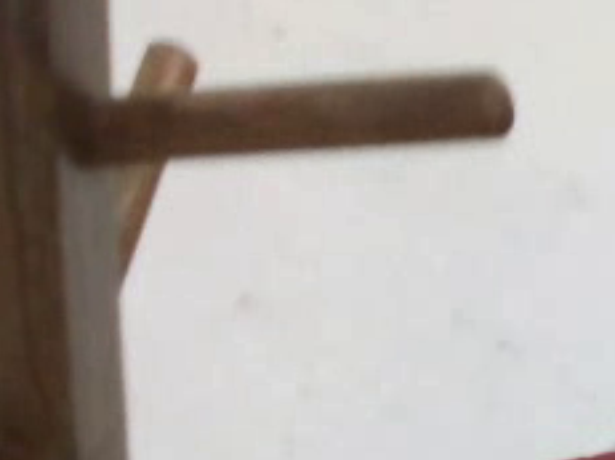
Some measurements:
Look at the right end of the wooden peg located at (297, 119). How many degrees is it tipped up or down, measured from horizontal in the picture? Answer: up by 4°
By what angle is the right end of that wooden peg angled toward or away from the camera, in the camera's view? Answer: toward by 29°
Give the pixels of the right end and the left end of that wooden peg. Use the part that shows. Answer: (512, 103) and (68, 137)
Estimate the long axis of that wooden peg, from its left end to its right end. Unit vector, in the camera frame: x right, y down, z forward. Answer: (0.88, -0.09, -0.48)
